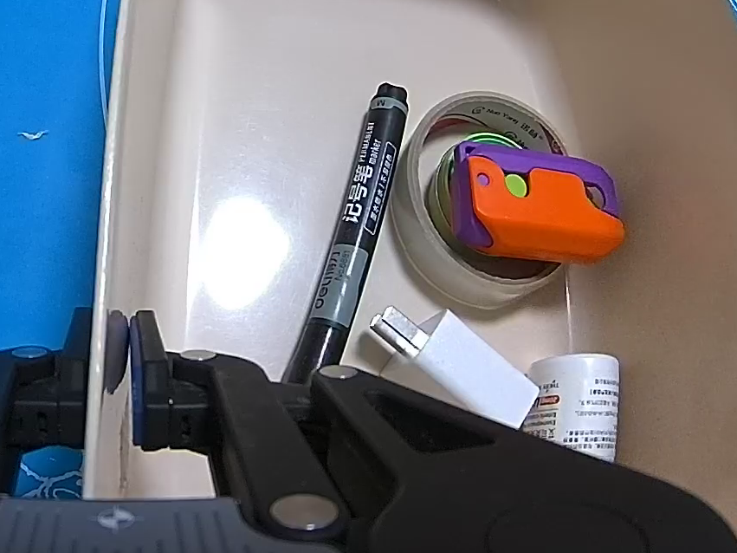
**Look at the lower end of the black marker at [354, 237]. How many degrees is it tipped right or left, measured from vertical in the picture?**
Left by 16°

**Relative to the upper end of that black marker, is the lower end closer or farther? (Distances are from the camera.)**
Closer

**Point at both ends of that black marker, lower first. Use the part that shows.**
[306, 387] and [393, 85]

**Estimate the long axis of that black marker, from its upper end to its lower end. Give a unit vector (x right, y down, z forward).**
x=-0.26, y=0.91, z=-0.32

